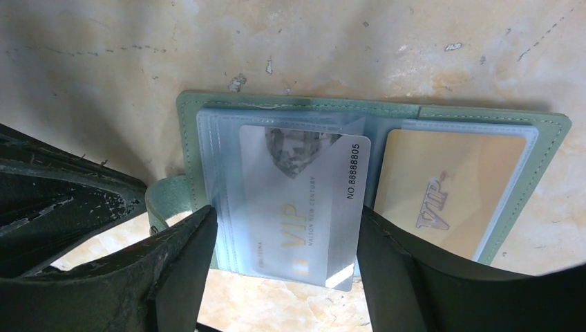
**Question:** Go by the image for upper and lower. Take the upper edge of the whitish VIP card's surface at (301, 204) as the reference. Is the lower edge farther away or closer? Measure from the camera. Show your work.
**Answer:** Normal (right, down, forward): x=-0.16, y=0.42, z=-0.89
Result: farther away

